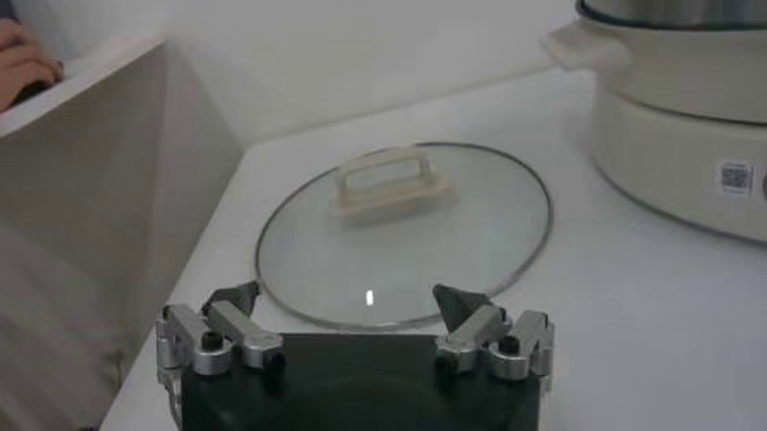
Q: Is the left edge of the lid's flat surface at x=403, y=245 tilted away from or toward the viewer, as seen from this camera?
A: Away.
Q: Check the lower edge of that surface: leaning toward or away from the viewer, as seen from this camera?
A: Toward.
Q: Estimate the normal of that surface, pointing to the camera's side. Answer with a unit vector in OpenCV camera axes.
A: [-0.20, -0.80, -0.57]
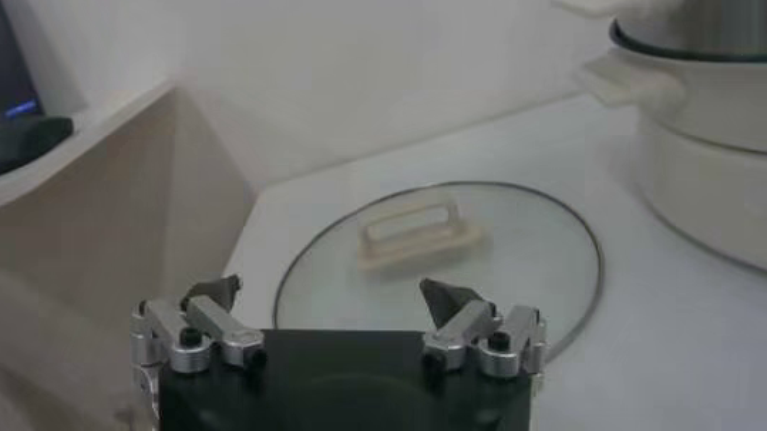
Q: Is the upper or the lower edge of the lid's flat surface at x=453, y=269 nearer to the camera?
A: Lower.
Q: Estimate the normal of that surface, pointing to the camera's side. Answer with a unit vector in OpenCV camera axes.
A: [-0.26, -0.82, -0.51]
